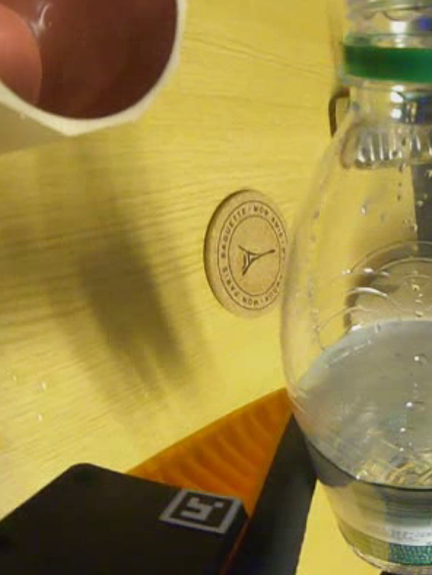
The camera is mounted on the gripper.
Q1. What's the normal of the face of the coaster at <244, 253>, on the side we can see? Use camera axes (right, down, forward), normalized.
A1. [0.68, -0.03, -0.73]

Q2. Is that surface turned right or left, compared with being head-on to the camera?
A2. Right.

